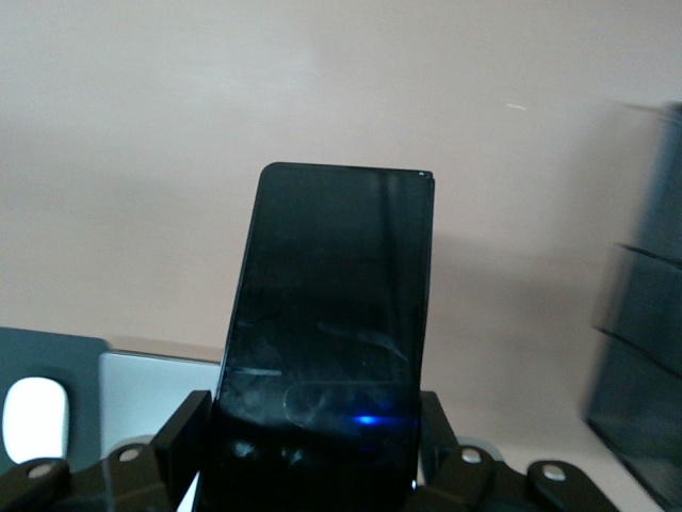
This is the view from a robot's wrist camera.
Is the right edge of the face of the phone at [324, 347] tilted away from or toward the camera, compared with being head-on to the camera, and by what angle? toward by 7°
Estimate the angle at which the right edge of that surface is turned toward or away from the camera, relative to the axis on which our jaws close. toward by 5°
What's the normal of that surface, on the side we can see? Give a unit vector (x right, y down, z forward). [-0.08, -0.29, -0.95]
